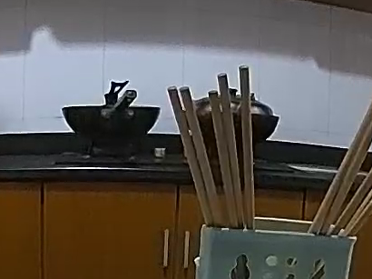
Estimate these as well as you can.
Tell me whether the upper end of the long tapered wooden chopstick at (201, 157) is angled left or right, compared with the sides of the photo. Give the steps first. Ends: upper (182, 88); lower (219, 227)
Result: left
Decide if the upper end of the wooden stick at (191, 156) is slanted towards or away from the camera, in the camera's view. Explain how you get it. Ends: upper (170, 87); lower (211, 225)
Axis, lower to upper (right, down, forward): [-0.26, -0.89, -0.36]
Result: towards
